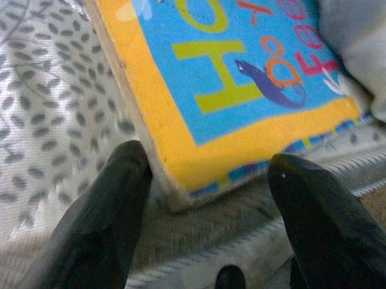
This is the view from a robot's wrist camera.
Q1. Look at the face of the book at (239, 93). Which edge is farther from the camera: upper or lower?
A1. Upper

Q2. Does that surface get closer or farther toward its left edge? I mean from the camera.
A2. Closer

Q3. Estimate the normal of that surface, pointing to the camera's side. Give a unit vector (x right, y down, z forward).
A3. (0.41, -0.30, -0.86)

